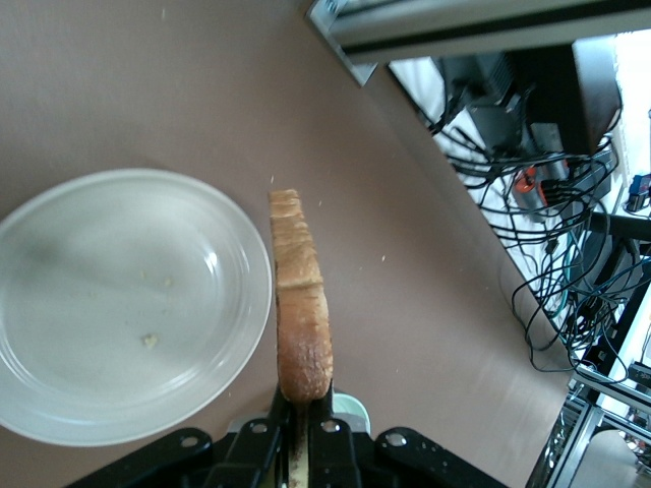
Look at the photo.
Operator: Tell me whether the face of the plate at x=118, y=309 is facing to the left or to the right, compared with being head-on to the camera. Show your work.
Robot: Normal (right, down, forward): [0.60, 0.19, -0.78]
Result: to the right
